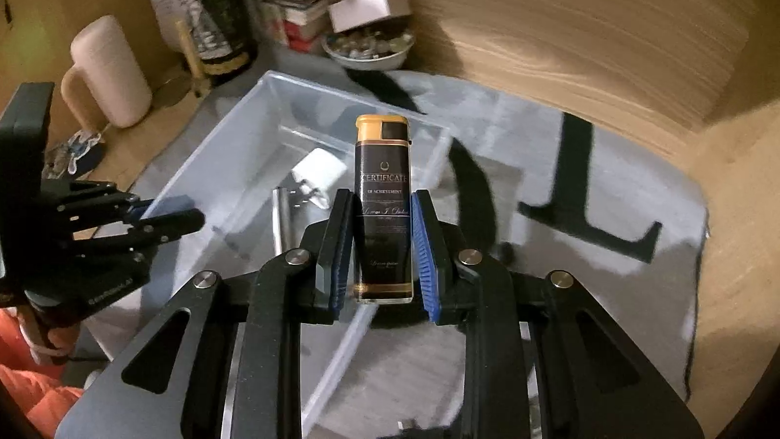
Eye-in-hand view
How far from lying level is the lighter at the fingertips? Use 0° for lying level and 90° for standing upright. 19 degrees
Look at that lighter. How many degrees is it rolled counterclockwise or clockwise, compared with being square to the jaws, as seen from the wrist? Clockwise by 1 degree
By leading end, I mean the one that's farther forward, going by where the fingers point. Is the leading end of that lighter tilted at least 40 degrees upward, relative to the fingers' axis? Yes
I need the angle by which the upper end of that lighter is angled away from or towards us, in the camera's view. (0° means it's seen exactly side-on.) Away from us by 8 degrees
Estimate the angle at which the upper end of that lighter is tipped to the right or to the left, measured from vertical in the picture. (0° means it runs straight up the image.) 0 degrees
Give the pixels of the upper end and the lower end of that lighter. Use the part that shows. (384, 114) and (383, 303)
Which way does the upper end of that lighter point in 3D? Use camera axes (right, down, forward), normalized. [0.00, -1.00, 0.10]
